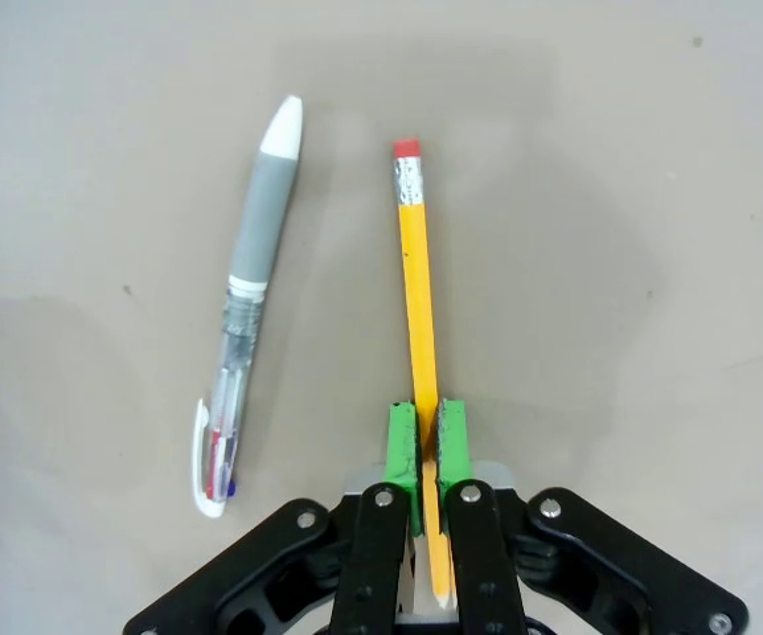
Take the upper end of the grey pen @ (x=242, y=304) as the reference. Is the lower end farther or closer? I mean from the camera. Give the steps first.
Ends: lower (x=209, y=516); upper (x=298, y=97)
Axis, upper to lower (right, down, forward): (-0.30, 0.89, 0.34)
Result: Farther
